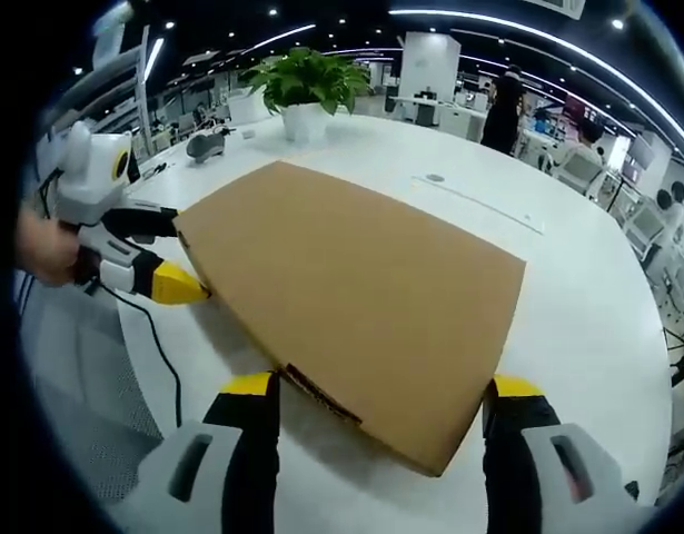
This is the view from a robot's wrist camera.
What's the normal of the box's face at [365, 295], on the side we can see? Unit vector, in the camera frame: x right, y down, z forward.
x=-0.06, y=-0.67, z=-0.74

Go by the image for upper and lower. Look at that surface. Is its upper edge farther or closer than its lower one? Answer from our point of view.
Farther.

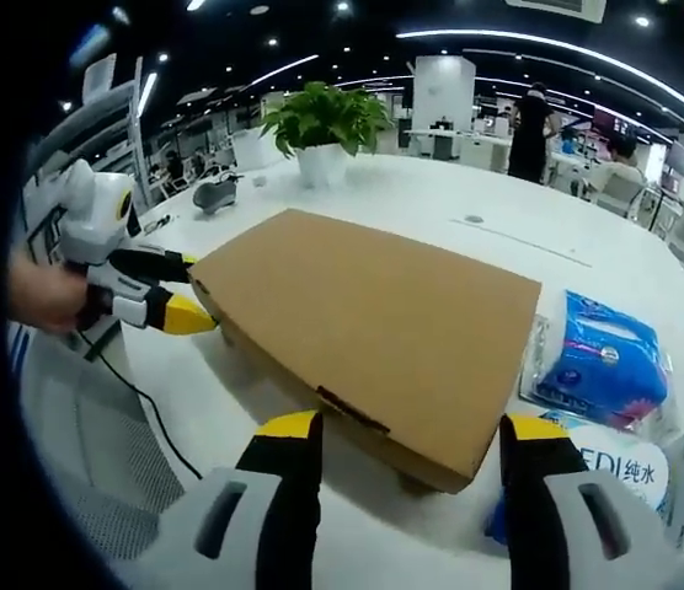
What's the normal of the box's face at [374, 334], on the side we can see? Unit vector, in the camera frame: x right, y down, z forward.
x=-0.14, y=-0.76, z=-0.63

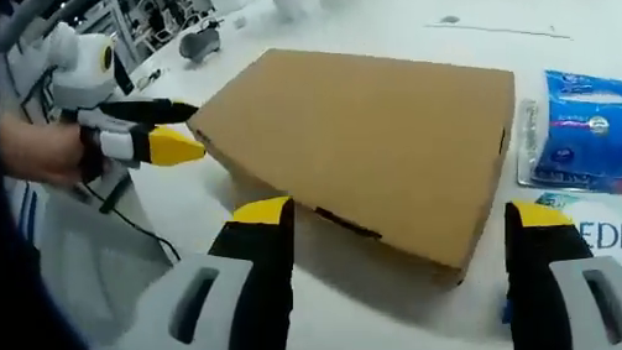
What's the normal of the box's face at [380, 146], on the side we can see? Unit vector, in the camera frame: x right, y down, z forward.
x=-0.42, y=-0.55, z=-0.72

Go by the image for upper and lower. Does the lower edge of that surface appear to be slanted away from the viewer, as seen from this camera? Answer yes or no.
No.

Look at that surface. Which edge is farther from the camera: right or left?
Left.

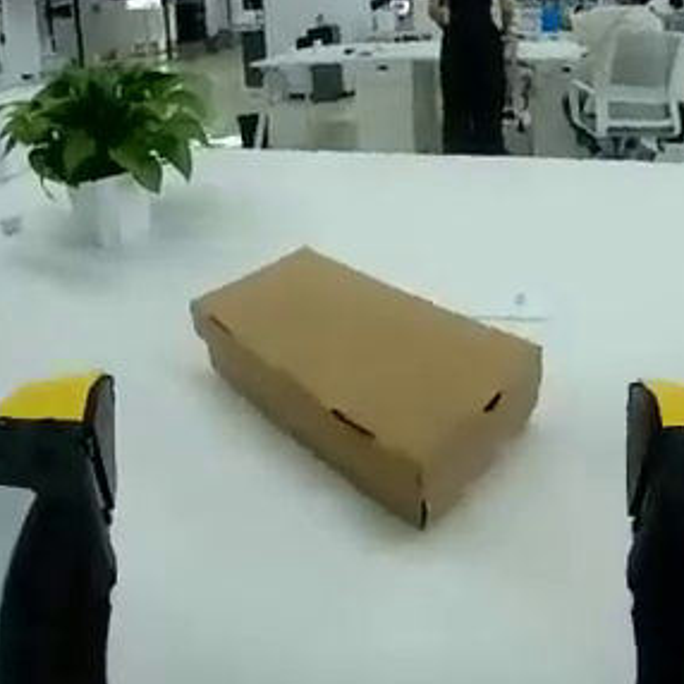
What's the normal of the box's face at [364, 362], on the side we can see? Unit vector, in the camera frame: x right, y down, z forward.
x=-0.09, y=-0.79, z=-0.61

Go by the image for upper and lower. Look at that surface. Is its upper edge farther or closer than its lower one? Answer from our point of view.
Farther.

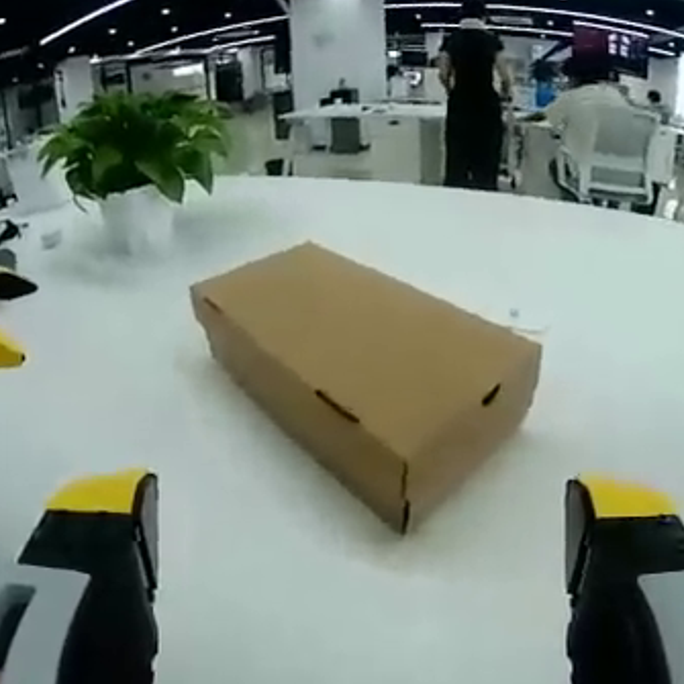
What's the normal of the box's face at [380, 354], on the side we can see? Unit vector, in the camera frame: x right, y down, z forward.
x=-0.05, y=-0.82, z=-0.57

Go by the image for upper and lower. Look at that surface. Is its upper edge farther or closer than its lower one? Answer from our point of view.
Farther.

